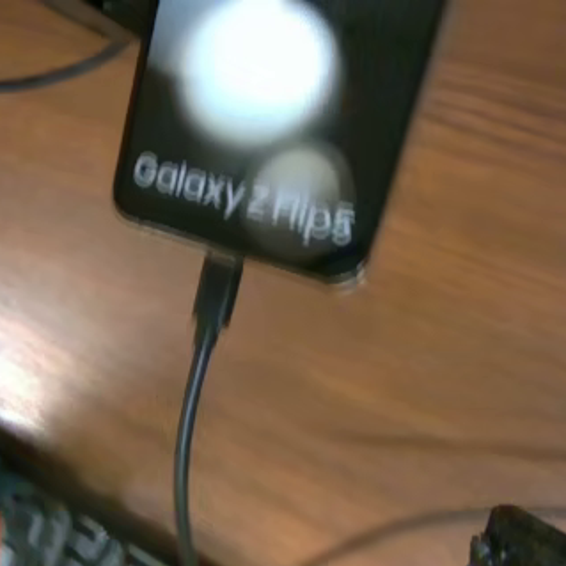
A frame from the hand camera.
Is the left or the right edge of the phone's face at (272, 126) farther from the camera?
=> left
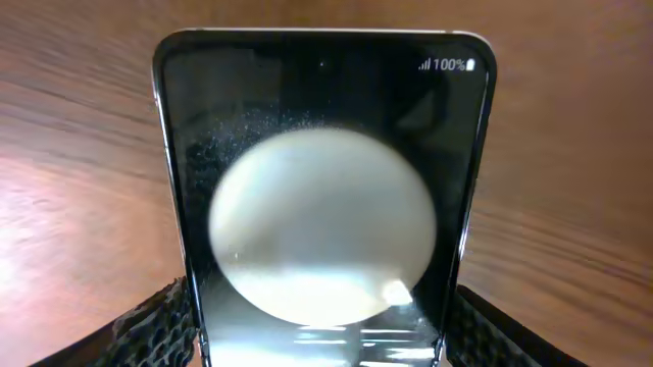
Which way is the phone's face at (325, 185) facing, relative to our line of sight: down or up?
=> down
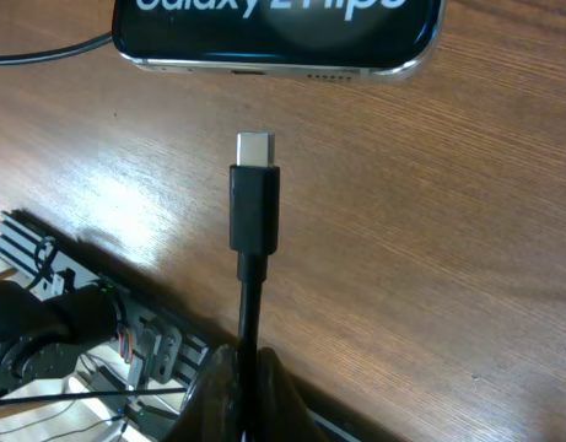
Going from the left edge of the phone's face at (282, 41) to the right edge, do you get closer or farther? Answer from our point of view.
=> closer
